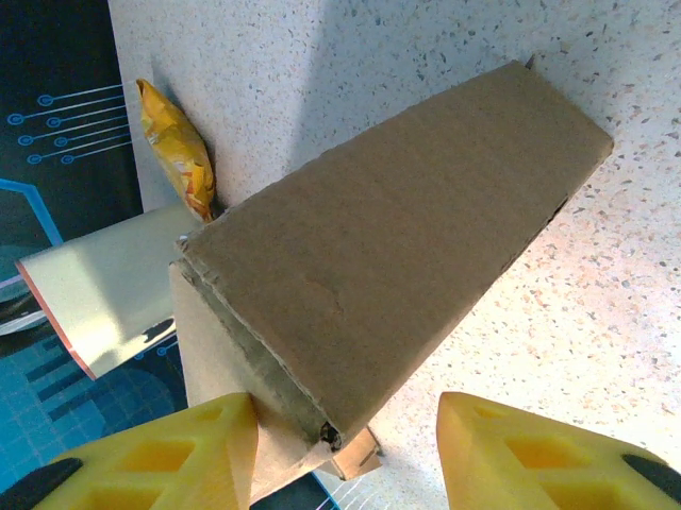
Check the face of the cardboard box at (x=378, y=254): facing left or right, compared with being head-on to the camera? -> right
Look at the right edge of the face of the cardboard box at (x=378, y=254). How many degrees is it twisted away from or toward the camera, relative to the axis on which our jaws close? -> 19 deg away from the camera
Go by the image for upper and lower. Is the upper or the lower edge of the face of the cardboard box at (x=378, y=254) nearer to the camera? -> the lower edge
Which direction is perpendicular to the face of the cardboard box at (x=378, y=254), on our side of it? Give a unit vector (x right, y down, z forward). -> [0.31, -0.46, -0.83]
